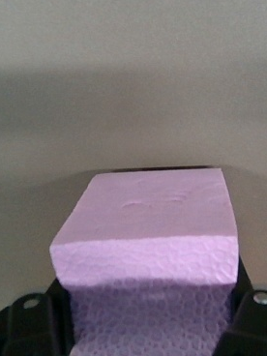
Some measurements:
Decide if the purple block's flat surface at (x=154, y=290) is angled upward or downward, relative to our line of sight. down
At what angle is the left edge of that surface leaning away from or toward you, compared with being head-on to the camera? away by 5 degrees
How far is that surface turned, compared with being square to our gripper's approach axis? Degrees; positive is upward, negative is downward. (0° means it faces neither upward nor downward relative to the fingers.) -5
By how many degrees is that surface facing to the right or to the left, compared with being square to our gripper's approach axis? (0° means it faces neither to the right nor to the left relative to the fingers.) left by 1 degree
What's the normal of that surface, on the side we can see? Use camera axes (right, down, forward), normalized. [-0.13, 0.33, -0.94]
